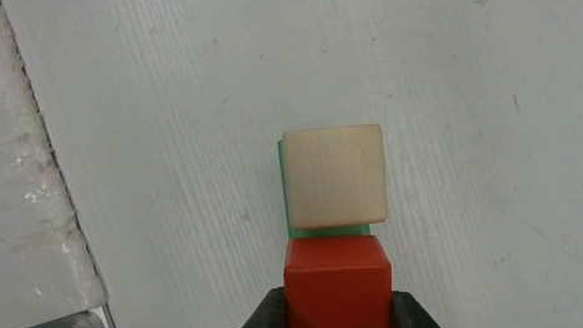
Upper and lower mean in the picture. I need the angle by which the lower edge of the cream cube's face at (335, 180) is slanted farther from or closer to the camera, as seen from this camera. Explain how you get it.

Normal (right, down, forward): [-0.06, -0.09, -0.99]
Result: closer to the camera by 3°

